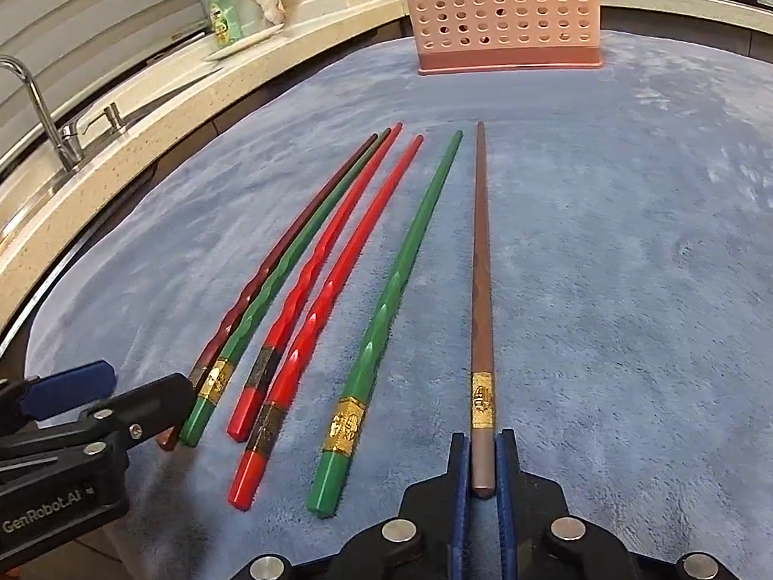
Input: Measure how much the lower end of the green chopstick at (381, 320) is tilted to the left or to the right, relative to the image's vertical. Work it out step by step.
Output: Ends: lower (318, 516); upper (460, 131)
Result: 20° left.
